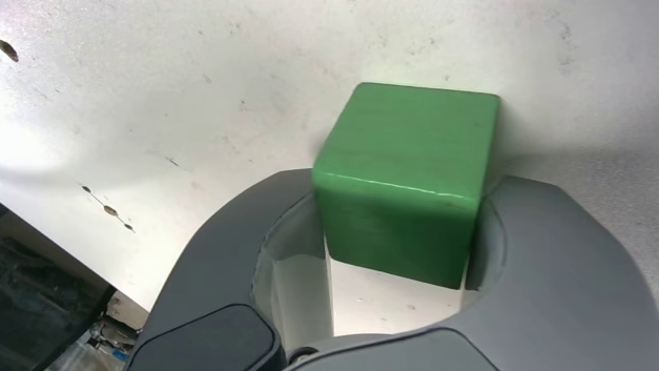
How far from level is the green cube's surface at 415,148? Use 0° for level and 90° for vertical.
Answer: 87 degrees.
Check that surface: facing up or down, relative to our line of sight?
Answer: Up.
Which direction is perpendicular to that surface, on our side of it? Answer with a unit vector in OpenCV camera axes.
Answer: [-0.13, -0.66, -0.74]
